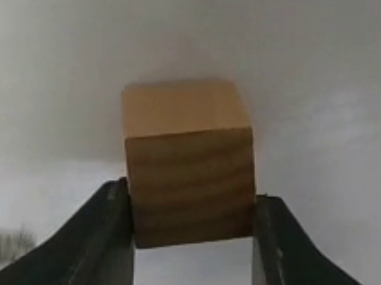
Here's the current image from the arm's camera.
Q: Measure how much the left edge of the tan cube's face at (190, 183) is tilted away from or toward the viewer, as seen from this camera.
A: Toward by 6°.
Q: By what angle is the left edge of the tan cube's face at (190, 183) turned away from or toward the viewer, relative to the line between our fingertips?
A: Toward by 8°.
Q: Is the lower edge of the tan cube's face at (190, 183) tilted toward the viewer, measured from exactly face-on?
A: No.
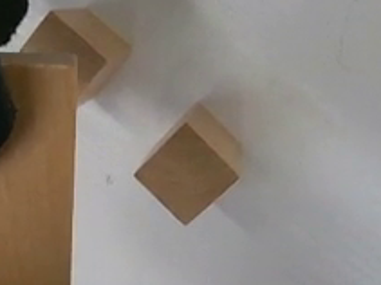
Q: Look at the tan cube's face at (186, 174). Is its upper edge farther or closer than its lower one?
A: Closer.
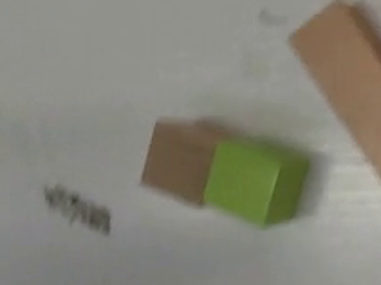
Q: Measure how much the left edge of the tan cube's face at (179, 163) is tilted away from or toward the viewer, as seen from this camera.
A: Away by 32°.
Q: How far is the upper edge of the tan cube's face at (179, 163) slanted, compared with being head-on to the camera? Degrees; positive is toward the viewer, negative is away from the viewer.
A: 4
